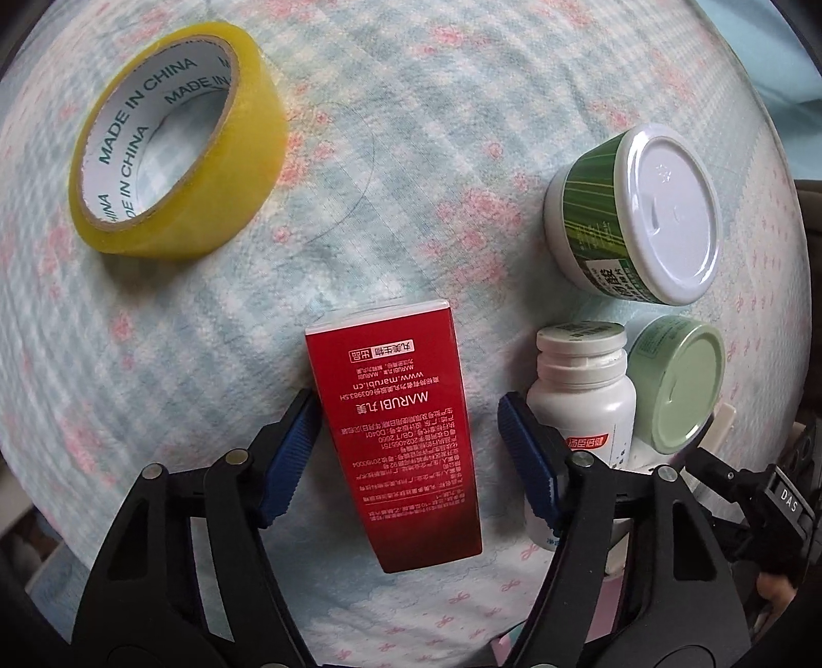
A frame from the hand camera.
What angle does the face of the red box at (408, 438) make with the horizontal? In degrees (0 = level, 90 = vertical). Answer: 3°
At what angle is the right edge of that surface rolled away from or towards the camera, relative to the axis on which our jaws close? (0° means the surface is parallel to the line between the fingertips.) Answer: 4° away from the camera
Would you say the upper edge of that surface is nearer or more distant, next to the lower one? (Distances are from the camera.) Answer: nearer
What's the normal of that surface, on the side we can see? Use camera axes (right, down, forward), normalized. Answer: x=0.08, y=0.15, z=-0.98
